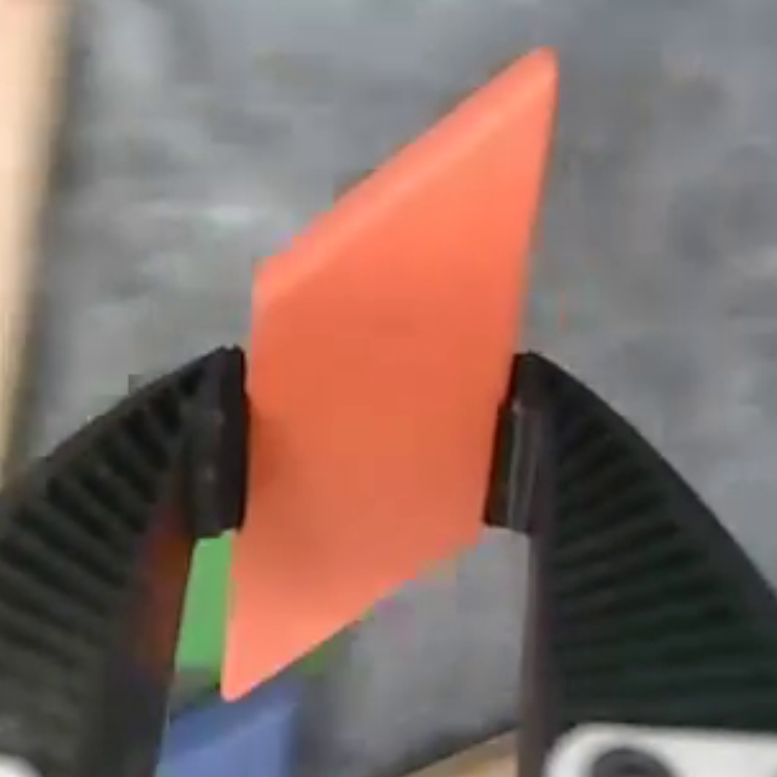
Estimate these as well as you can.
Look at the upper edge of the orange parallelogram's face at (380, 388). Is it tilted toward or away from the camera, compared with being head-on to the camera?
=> toward
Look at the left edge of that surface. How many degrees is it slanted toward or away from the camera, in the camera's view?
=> 0°
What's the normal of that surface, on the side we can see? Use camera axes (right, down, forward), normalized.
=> x=0.01, y=0.52, z=-0.86
